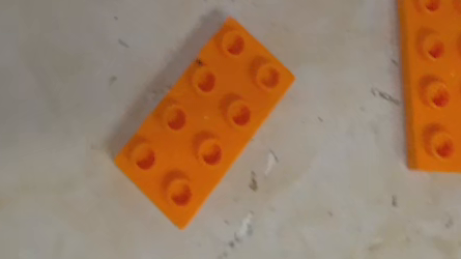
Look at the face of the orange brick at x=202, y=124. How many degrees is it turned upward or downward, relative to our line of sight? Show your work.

Normal (right, down, forward): x=0.18, y=-0.04, z=-0.98
Result: Up by 2 degrees.

